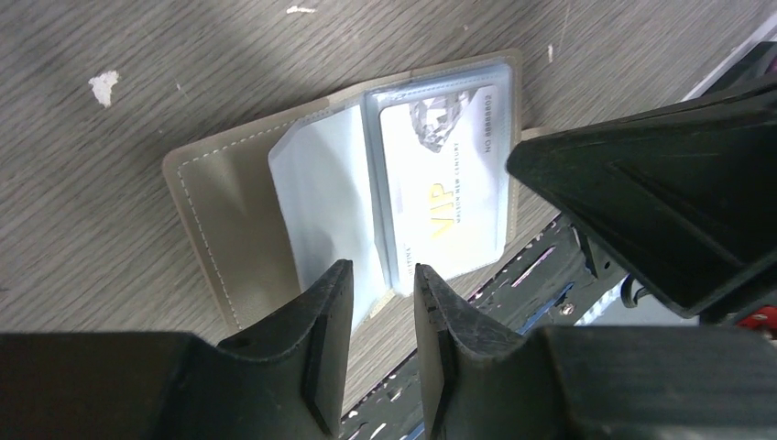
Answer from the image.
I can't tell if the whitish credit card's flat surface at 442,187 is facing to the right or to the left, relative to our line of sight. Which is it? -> Right.
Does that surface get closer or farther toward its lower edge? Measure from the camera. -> Farther.
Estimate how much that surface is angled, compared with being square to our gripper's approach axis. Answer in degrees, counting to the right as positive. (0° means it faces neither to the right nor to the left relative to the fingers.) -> 27
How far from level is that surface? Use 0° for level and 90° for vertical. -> 3 degrees.
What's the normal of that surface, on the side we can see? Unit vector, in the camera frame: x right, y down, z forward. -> x=0.42, y=0.39, z=-0.82
